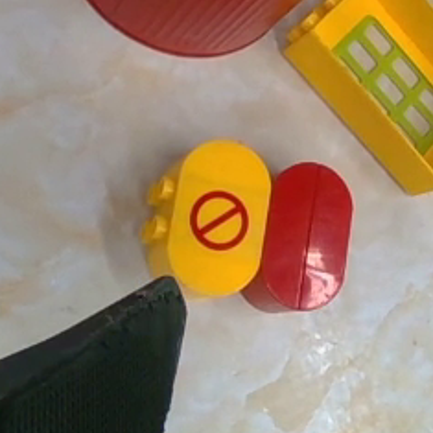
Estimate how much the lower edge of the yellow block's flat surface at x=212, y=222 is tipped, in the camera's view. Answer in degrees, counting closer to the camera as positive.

8

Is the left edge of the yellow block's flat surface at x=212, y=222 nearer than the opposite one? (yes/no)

Yes.

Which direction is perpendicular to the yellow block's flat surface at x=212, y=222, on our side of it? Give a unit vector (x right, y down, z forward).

x=0.30, y=-0.14, z=-0.94

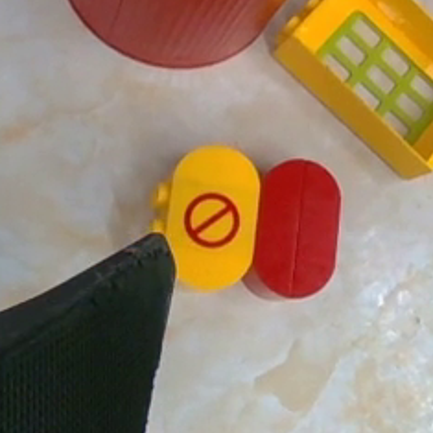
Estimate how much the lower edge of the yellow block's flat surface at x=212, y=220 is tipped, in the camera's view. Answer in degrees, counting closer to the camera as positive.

7

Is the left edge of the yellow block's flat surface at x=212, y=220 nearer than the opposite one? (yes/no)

Yes.

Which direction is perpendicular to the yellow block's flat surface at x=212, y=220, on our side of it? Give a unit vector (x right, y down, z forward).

x=0.19, y=-0.12, z=-0.97

